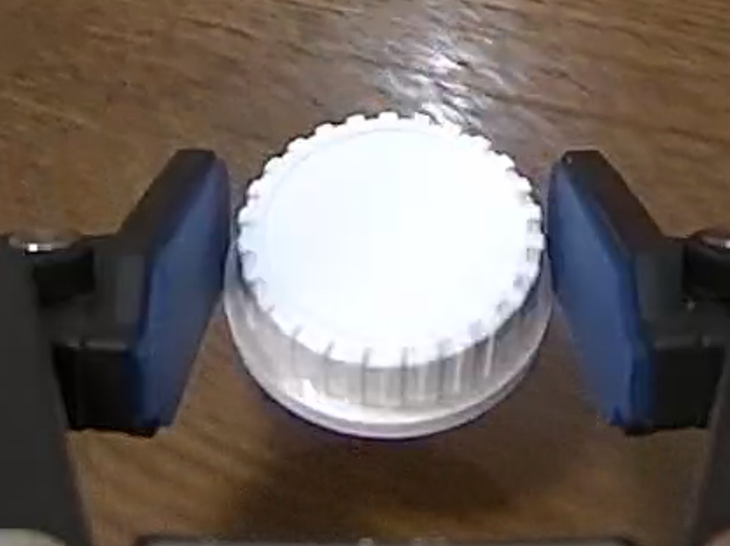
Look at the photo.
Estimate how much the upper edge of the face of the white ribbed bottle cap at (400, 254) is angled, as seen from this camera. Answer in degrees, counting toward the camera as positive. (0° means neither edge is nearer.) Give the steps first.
Normal (right, down, forward): x=-0.07, y=-0.52, z=-0.85
Result: -32
